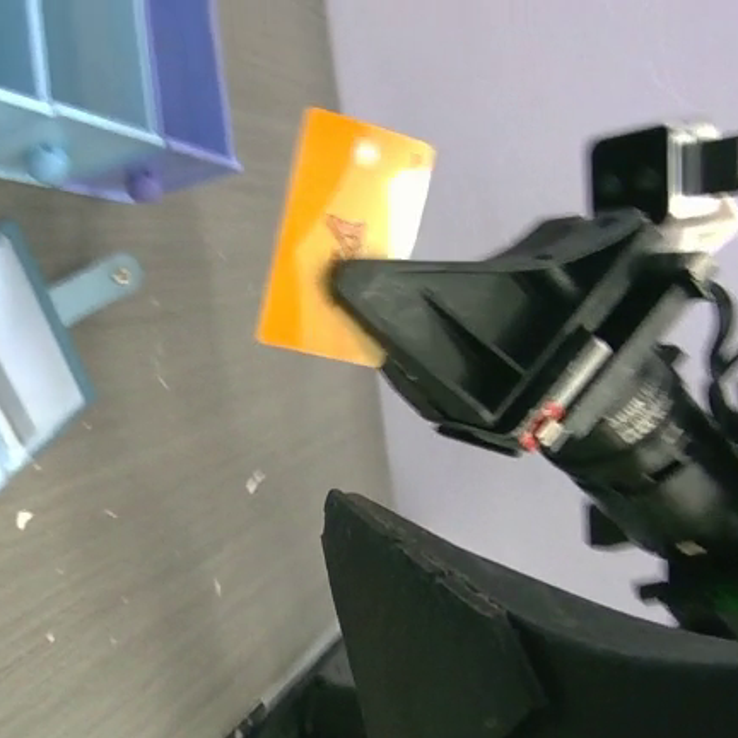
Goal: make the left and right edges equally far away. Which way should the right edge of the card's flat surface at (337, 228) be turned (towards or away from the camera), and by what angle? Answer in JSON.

{"turn": "towards", "degrees": 25}

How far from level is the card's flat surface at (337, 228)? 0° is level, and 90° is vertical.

44°.

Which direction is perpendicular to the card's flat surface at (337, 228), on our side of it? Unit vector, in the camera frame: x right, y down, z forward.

(0.46, 0.07, -0.89)

